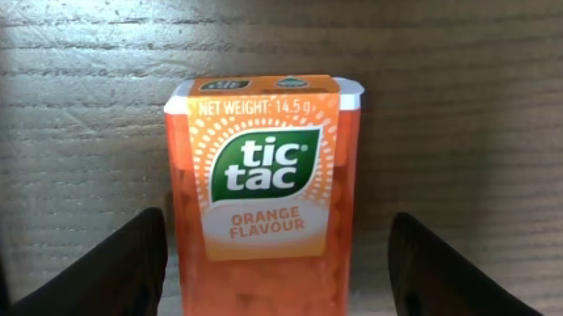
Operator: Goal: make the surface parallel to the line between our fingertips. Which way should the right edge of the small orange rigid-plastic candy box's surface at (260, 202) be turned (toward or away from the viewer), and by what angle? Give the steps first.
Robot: Normal (right, down, forward): (0.07, 0.39, -0.92)
Line between the fingertips: (1.00, 0.02, -0.03)
Result: Turn it 6° toward the viewer.
